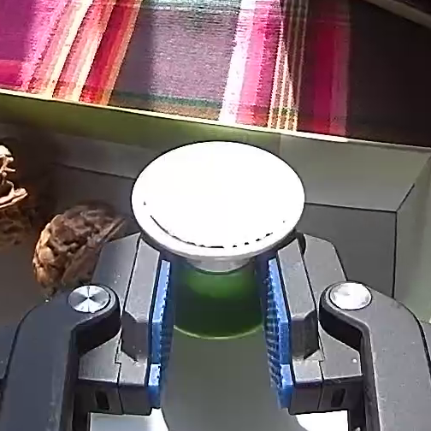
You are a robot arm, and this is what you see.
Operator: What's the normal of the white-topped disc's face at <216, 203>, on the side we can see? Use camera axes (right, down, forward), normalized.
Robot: x=-0.02, y=-0.67, z=-0.74
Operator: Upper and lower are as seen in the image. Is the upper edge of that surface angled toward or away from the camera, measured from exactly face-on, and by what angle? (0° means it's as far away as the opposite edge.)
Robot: 43 deg away
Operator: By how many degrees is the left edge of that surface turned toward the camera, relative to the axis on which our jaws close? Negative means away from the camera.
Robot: -2
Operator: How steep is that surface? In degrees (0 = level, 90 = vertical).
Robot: 20 deg
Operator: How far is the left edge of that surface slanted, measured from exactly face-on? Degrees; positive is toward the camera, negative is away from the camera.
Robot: -2
